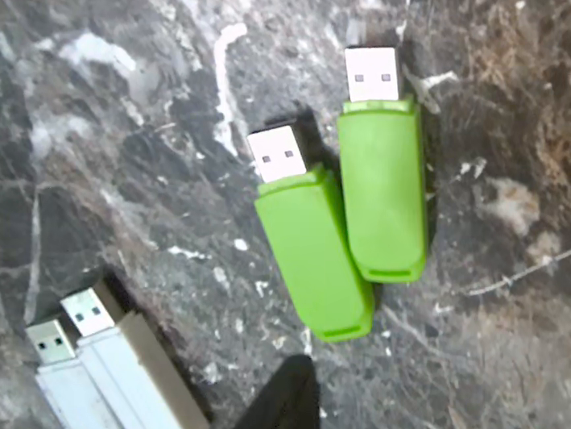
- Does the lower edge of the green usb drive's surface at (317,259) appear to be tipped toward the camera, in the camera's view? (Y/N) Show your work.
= Normal (right, down, forward): (-0.35, 0.48, -0.81)
Result: N
